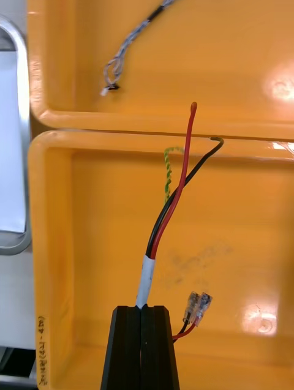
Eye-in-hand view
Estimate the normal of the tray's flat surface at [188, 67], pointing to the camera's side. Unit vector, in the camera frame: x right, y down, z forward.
x=-0.04, y=0.19, z=-0.98
